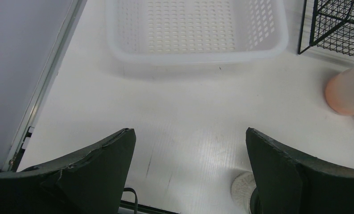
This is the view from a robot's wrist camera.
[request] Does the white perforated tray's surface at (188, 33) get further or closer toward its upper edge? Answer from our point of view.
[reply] further
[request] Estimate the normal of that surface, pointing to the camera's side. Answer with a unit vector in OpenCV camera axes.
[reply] (0.00, -0.21, -0.98)
